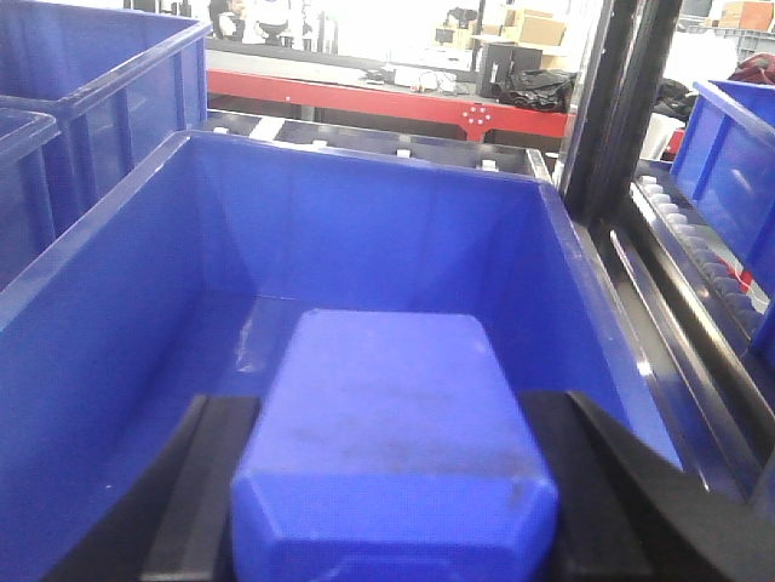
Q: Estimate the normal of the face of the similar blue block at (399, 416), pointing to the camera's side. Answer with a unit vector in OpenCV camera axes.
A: (0.06, -0.91, -0.41)
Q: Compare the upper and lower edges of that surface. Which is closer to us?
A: lower
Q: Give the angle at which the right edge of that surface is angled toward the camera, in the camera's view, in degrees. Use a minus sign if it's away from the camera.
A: -6
